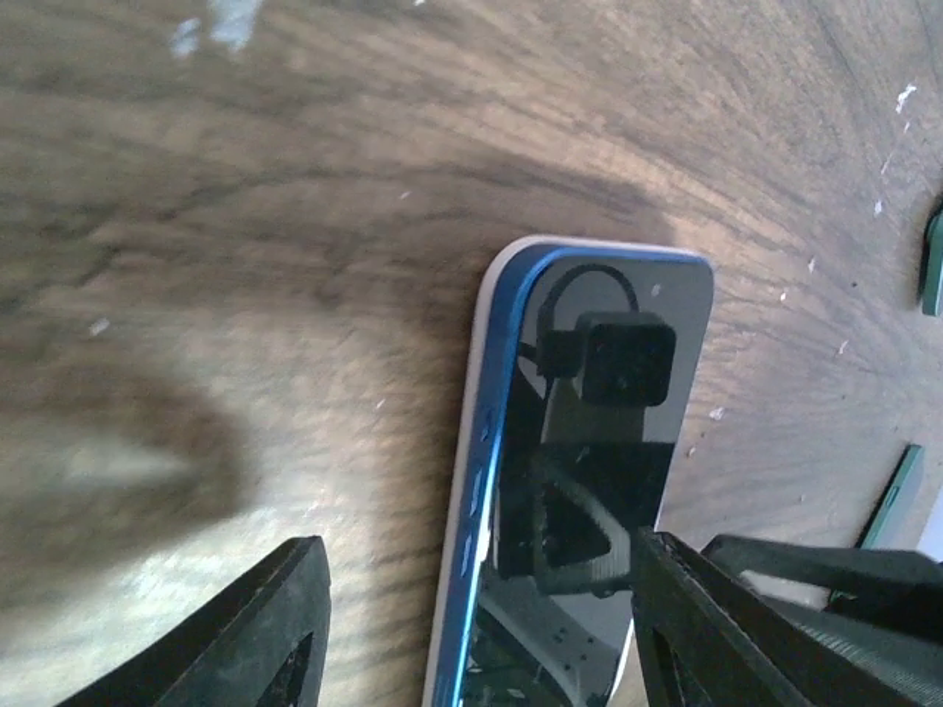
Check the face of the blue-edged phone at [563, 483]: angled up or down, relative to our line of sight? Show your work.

Normal (right, down, forward): x=0.51, y=0.30, z=-0.81
Result: down

